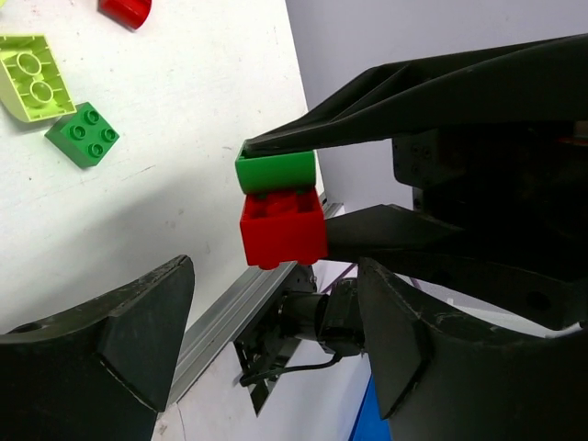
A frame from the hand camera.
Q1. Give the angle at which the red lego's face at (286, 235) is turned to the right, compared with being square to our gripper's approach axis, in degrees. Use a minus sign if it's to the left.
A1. 4

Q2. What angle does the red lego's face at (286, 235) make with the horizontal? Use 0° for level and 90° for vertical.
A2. 62°

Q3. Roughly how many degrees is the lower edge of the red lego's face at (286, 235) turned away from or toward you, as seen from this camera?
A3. Away by 29°

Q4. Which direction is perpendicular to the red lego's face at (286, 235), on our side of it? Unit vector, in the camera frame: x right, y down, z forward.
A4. x=0.07, y=0.44, z=-0.89

